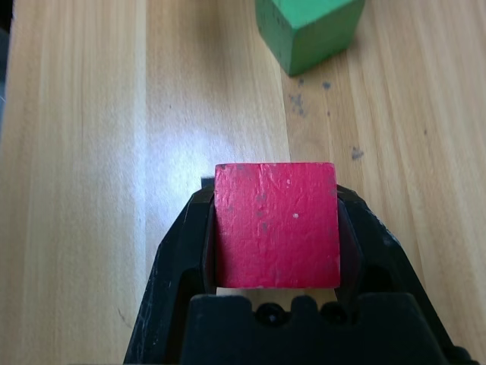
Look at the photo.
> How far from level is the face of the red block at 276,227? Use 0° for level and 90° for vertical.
4 deg
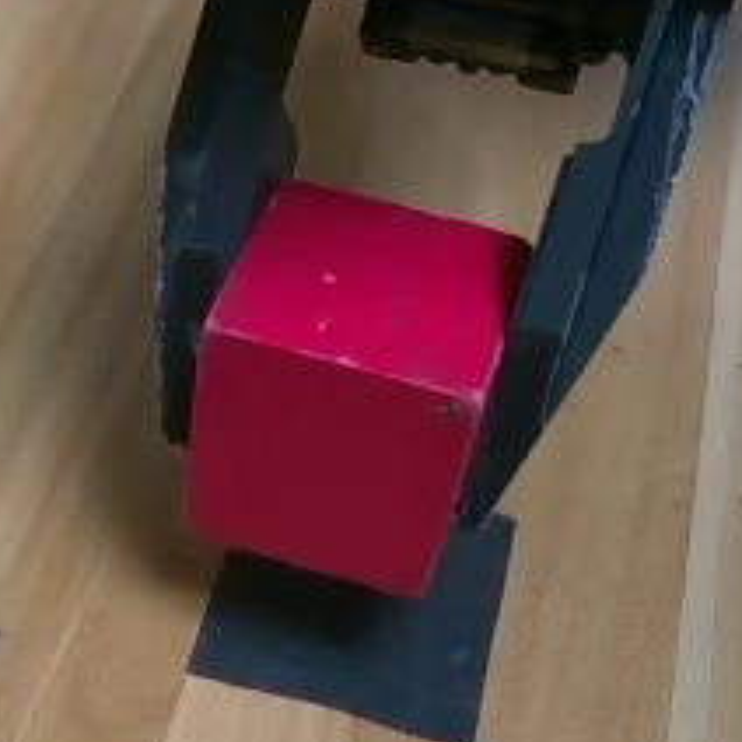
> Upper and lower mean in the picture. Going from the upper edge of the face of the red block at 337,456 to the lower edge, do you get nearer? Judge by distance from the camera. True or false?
false
